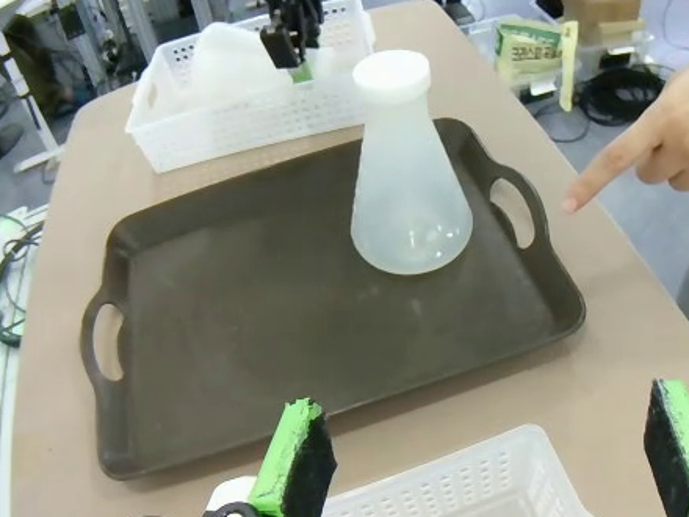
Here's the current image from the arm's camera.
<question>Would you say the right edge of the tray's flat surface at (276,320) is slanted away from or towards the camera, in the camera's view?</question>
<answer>Towards</answer>
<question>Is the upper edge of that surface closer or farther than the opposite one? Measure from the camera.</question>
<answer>Farther</answer>
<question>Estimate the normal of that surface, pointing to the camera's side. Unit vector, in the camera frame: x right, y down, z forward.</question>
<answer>[-0.21, -0.64, -0.74]</answer>
